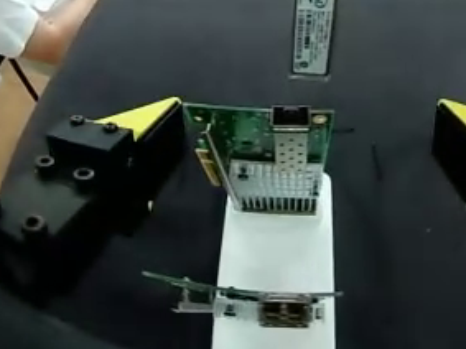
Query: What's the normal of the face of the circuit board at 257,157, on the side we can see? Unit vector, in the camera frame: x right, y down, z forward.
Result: x=-0.19, y=0.88, z=-0.44
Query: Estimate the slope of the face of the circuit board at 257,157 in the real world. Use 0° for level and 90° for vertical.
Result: 85 deg
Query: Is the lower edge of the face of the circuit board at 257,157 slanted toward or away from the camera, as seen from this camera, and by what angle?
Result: 60 deg away
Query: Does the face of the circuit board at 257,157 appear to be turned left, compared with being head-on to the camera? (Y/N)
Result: Y
